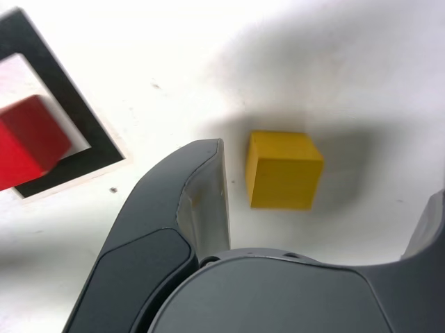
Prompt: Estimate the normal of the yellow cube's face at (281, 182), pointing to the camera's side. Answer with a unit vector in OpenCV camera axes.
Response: (0.00, 0.52, -0.86)

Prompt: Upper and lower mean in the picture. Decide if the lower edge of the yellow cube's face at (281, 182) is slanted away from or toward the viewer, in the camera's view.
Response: away

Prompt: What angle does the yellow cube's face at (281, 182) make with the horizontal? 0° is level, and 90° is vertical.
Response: 1 deg

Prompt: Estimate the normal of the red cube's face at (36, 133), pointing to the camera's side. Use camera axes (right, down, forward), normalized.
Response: (0.94, -0.31, -0.16)

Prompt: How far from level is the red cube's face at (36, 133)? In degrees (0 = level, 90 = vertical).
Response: 90 deg

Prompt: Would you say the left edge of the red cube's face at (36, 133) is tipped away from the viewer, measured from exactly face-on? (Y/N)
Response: N

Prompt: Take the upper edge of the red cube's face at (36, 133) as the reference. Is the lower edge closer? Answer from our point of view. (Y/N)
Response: Y

